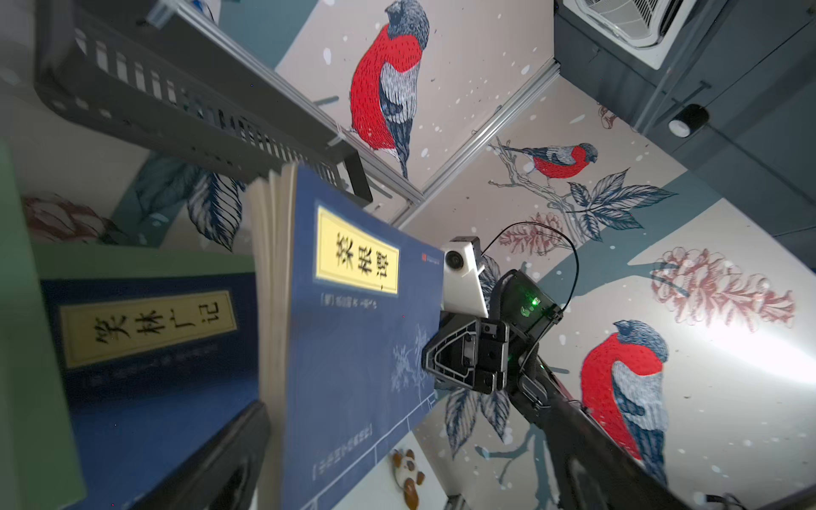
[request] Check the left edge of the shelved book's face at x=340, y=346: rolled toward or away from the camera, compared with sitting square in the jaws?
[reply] Toward the camera
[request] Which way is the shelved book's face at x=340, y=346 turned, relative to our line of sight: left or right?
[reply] Right
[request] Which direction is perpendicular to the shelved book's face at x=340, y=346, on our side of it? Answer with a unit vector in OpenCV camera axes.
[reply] x=0.93, y=-0.07, z=-0.36
